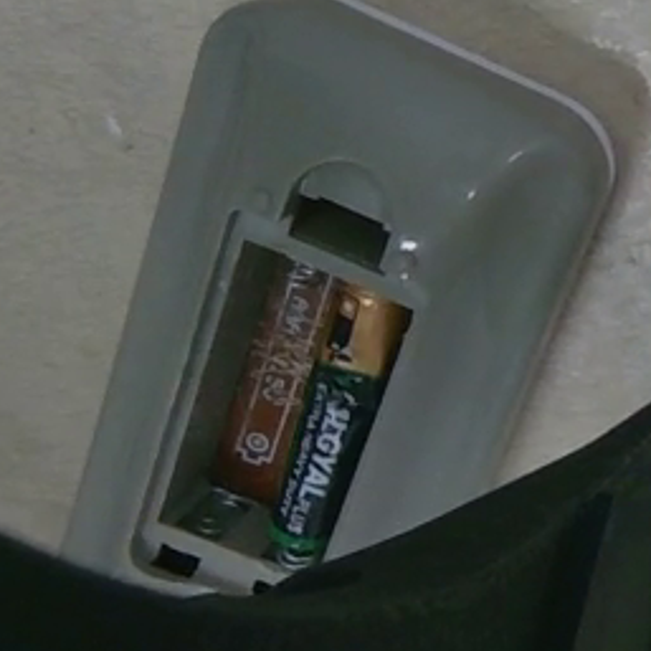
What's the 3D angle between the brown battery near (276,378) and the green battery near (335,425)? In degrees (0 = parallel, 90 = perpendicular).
4 degrees
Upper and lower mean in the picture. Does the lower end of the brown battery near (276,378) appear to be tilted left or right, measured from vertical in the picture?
left
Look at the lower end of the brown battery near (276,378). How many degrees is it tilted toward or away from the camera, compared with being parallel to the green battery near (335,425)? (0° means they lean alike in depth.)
away by 4 degrees
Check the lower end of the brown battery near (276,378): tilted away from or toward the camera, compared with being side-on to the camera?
away
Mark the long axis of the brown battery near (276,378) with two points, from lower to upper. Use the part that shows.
(235,499) and (314,264)
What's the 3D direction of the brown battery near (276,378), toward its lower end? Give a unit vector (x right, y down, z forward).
(-0.21, 0.76, 0.62)
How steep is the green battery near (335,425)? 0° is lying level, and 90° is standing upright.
1 degree
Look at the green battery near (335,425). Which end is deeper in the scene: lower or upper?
lower
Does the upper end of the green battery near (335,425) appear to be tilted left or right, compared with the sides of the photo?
right
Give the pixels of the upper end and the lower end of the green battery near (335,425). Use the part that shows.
(381,293) and (285,567)
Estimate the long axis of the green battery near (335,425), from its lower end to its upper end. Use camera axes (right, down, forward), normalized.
(0.21, -0.80, -0.56)
